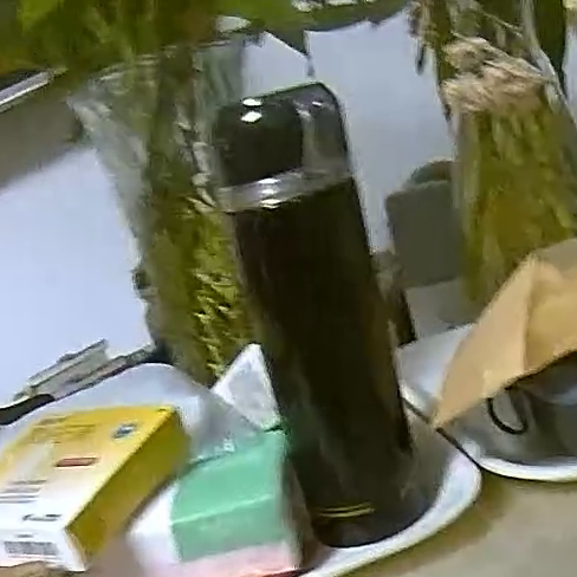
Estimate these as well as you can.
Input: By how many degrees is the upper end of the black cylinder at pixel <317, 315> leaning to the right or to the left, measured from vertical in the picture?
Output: 12 degrees to the left
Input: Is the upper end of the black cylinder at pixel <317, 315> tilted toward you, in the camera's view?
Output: Yes
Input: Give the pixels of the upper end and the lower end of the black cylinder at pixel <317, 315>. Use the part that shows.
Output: <275, 91> and <368, 543>
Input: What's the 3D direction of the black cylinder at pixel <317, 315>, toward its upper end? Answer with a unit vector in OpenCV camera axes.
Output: [-0.23, -0.95, -0.21]
